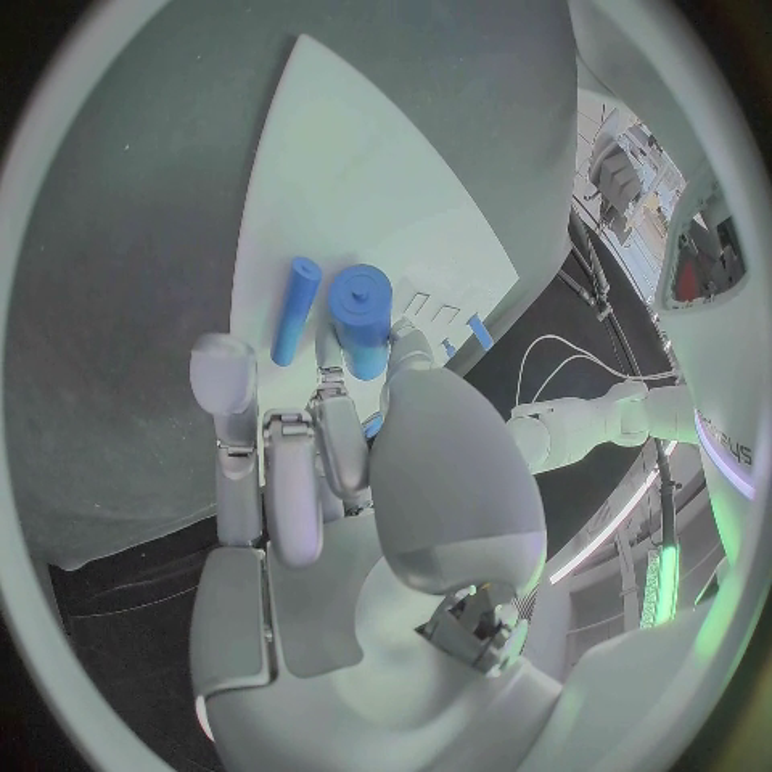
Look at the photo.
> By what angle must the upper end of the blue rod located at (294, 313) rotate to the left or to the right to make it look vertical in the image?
Turn it 17 degrees left
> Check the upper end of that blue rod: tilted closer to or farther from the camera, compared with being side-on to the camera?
Closer
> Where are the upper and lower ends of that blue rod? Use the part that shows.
(311, 260) and (279, 365)
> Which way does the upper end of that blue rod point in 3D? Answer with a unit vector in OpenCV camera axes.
x=0.55, y=-0.59, z=-0.60
